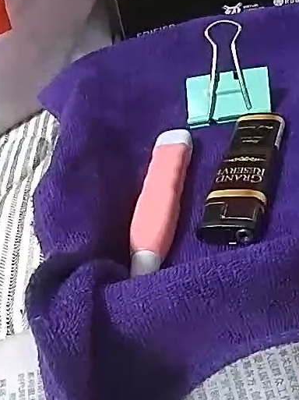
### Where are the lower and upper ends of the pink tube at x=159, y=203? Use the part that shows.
x=142, y=278 and x=180, y=128

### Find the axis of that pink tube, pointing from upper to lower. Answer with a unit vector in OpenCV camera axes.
[-0.17, 0.67, -0.72]

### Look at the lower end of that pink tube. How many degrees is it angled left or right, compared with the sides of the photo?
14 degrees left

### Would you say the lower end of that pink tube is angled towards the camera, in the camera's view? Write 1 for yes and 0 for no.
1

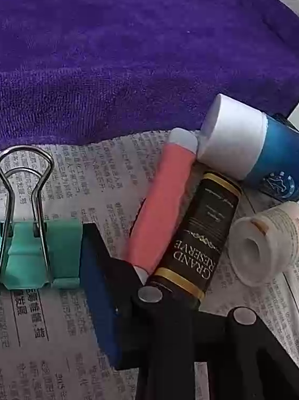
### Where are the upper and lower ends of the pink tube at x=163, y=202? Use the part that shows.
x=185, y=131 and x=136, y=272

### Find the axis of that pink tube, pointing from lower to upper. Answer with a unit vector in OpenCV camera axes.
[0.30, -0.78, 0.55]

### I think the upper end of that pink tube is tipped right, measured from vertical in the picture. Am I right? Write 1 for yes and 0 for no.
1

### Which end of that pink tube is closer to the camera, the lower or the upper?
lower

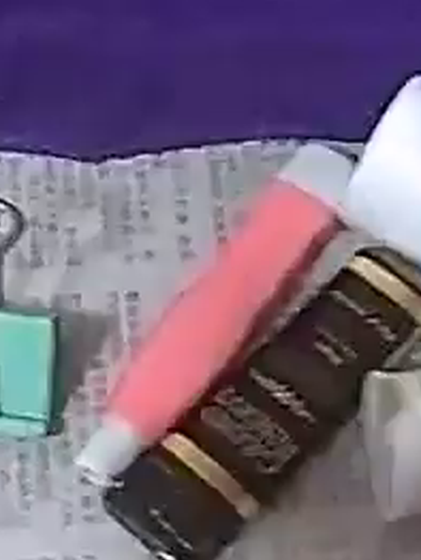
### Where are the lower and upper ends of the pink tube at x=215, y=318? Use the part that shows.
x=85, y=478 and x=341, y=154

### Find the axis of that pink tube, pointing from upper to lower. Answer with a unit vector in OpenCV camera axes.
[-0.57, 0.73, -0.36]

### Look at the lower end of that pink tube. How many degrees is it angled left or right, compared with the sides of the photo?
38 degrees left

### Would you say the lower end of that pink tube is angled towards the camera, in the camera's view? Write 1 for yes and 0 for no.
1

